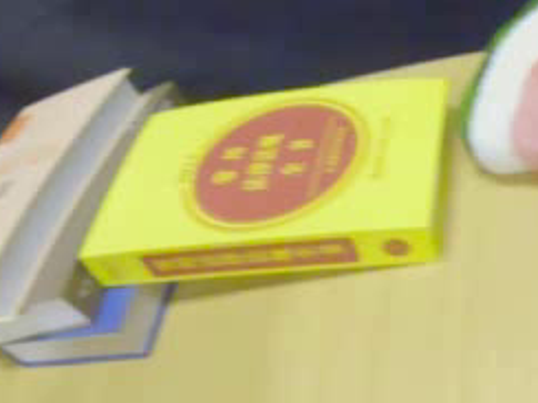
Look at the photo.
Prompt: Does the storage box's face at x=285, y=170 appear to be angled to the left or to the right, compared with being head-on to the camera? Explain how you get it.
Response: Normal (right, down, forward): (-0.34, -0.68, -0.65)
Result: Left.

